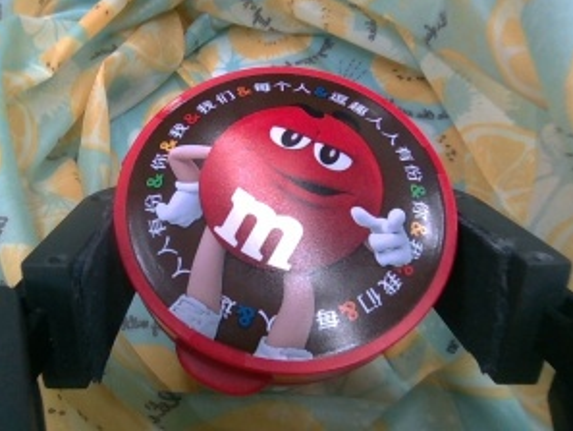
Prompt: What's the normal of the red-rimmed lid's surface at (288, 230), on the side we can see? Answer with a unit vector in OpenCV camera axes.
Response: (0.10, -0.39, -0.92)

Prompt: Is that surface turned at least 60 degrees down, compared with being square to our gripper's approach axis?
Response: no

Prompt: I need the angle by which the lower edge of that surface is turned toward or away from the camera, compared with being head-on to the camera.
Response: 21 degrees toward

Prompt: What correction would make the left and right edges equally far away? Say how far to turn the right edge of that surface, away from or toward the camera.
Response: turn it 6 degrees toward the camera

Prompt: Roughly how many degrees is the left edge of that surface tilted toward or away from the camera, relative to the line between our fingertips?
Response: 1 degree toward

